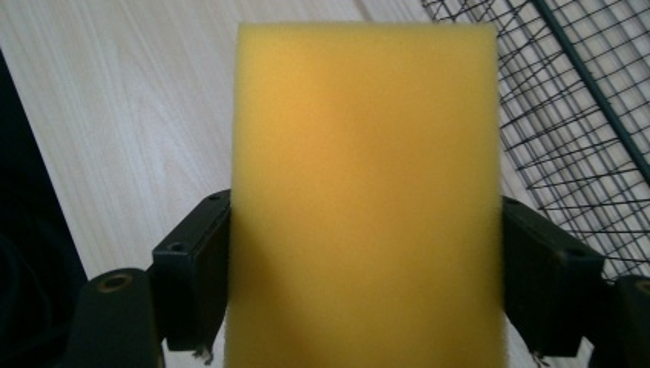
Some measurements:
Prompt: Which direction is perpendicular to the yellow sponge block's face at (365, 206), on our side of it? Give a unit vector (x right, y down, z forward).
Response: x=0.00, y=-0.05, z=-1.00

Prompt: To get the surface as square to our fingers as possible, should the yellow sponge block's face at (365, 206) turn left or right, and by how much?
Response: turn it right by 1 degree

